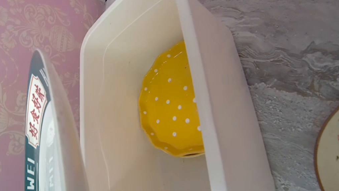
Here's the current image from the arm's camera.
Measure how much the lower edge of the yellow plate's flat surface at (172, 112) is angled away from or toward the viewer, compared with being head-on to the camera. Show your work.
Normal (right, down, forward): [-0.59, -0.20, -0.79]
Result: 11° toward the viewer

